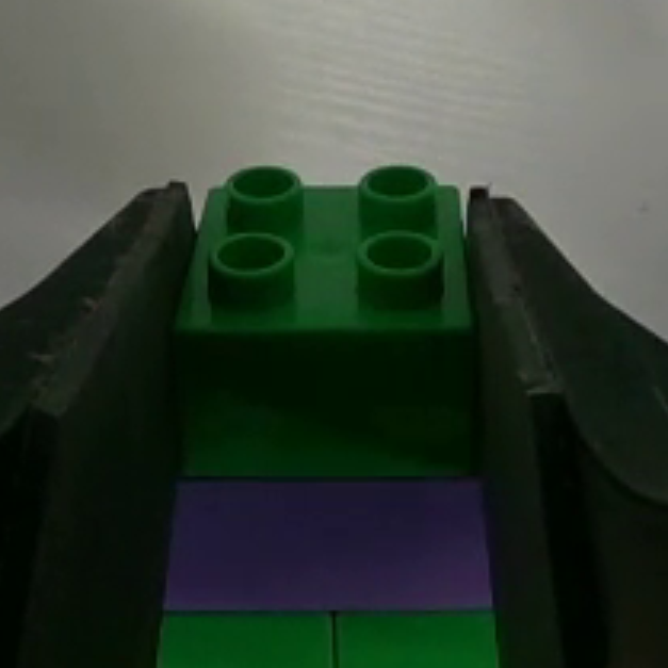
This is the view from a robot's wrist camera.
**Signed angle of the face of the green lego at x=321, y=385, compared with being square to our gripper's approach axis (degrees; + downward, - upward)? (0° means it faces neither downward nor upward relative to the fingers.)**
-29

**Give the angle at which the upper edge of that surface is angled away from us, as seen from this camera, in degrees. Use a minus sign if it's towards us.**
-36

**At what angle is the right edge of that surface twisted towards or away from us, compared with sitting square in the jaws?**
0°

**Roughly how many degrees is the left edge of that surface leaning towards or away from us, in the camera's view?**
3° away from us

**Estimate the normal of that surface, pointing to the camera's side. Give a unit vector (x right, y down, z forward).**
x=-0.03, y=0.56, z=-0.83

